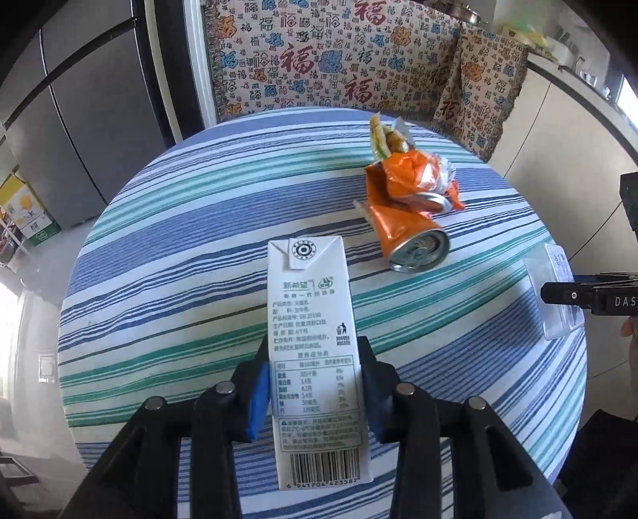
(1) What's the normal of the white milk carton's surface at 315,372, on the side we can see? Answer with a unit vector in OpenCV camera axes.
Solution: x=0.03, y=-0.54, z=-0.84
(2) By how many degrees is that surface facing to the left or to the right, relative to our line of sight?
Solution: 1 deg to the right.
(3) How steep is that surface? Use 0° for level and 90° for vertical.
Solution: 3 deg.
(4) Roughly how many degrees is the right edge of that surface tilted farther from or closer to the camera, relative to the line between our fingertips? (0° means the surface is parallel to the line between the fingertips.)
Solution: 0 deg.
